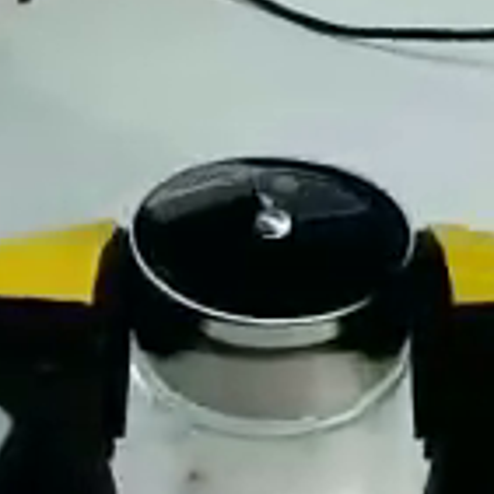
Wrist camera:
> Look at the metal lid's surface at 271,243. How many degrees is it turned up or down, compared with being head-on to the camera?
50° up
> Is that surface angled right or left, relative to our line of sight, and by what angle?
4° right
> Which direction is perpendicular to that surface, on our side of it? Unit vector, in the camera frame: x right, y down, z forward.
(0.02, -0.76, -0.65)
